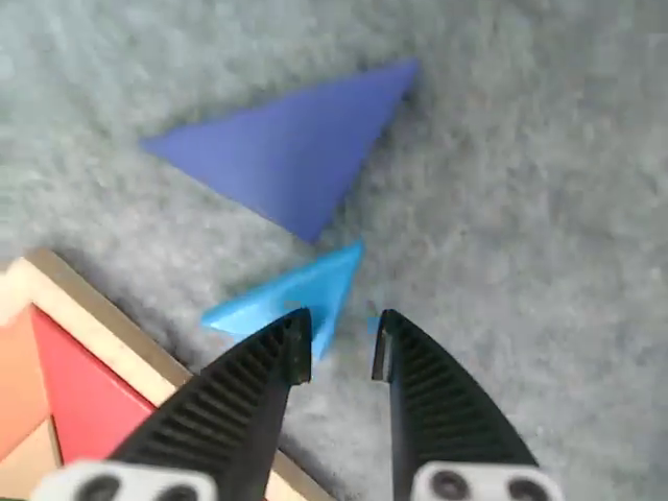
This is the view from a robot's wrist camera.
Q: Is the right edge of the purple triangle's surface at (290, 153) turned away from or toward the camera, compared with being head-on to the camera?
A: Toward
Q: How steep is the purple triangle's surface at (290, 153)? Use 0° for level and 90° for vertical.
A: 1 degree
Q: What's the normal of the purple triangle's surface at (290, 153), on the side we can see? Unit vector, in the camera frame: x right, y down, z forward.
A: [-0.14, 0.30, -0.94]
